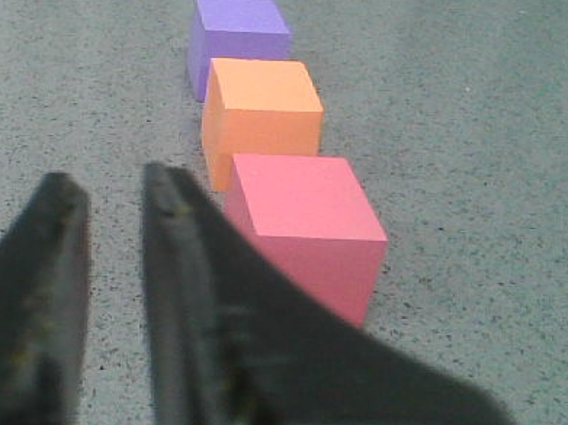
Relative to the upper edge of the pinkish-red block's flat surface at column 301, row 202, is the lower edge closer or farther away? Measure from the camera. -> closer
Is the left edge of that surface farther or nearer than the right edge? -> nearer
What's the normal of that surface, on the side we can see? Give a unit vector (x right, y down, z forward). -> (0.18, -0.75, -0.64)
